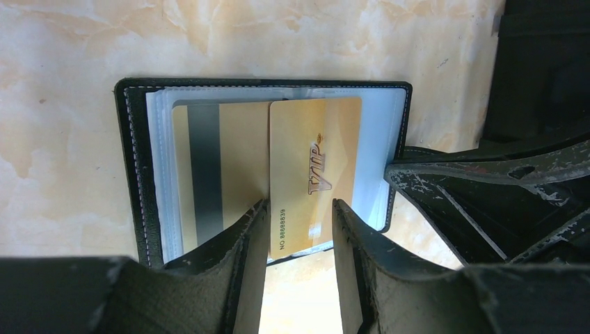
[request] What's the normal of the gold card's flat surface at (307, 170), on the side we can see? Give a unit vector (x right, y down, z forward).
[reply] (0.50, 0.28, -0.82)
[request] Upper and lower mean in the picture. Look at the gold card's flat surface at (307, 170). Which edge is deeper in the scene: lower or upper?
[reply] Lower
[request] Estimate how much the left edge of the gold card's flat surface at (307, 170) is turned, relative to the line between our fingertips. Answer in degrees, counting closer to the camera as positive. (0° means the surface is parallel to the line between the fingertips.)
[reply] 31
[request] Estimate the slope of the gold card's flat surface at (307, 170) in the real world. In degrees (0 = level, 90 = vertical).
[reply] 2°
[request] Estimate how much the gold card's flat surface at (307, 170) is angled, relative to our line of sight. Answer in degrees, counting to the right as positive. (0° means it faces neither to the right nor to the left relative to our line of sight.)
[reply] 34
